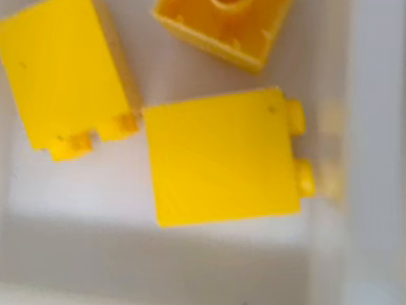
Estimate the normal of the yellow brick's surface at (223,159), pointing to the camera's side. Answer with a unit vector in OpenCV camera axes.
(-0.06, 0.03, -1.00)

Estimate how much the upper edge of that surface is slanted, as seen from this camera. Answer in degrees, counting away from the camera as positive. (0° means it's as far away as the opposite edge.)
-2

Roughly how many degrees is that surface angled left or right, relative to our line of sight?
2° left

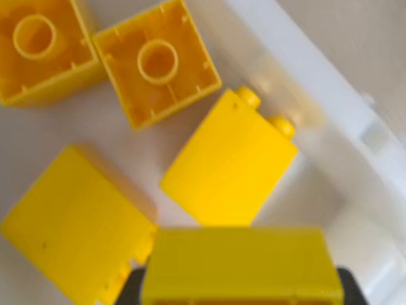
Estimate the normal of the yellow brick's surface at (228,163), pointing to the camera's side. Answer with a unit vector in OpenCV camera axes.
(0.05, 0.09, -0.99)

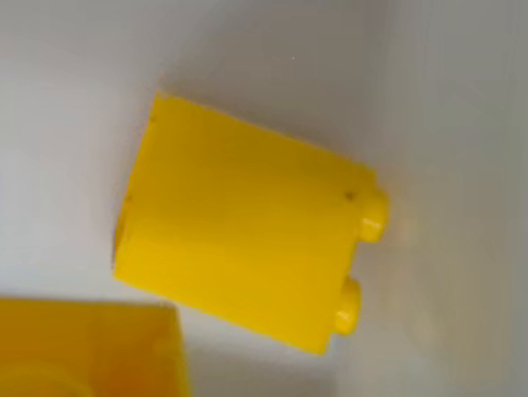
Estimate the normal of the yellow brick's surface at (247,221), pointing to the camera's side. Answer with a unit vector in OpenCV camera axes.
(0.16, 0.16, -0.97)

